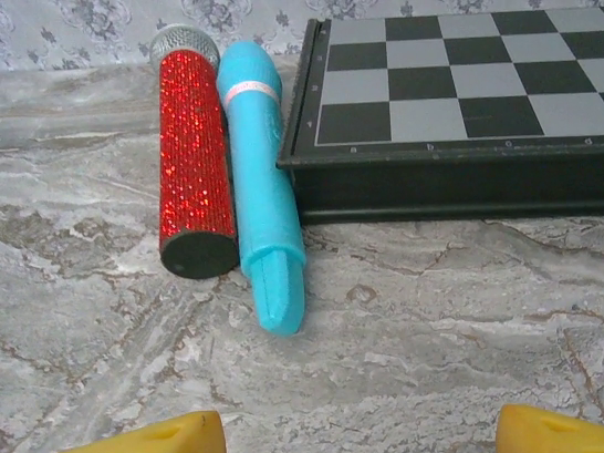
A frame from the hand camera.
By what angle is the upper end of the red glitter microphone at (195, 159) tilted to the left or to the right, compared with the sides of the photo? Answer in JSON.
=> {"direction": "left", "degrees": 4}
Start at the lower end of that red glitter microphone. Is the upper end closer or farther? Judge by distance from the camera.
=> Farther
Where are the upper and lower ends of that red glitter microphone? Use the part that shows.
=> (185, 25) and (204, 278)
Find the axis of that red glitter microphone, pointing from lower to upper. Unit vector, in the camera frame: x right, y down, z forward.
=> x=-0.19, y=-0.72, z=0.67
